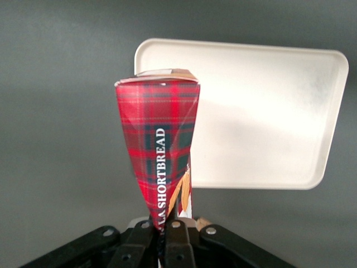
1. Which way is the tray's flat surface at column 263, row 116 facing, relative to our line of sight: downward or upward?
down
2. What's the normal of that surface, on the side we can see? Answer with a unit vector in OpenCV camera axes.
(0.05, 0.23, -0.97)
